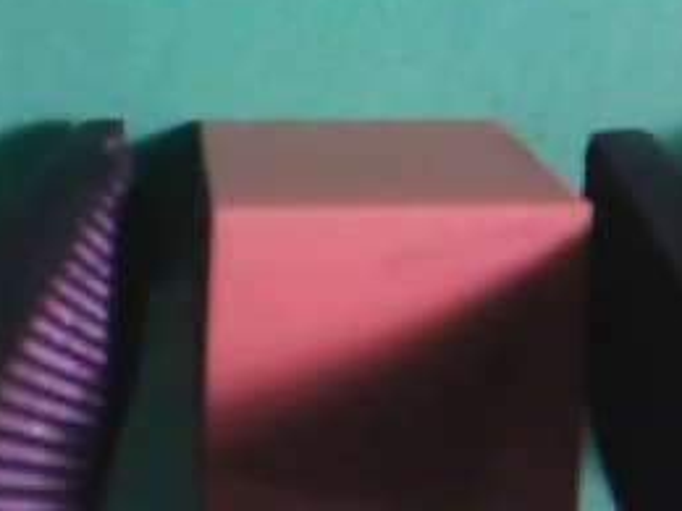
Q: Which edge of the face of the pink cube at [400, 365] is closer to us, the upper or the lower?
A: upper
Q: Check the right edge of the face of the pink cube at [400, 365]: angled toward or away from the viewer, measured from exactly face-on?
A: away
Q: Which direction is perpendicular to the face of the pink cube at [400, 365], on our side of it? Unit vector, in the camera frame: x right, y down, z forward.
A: x=0.15, y=0.27, z=-0.95
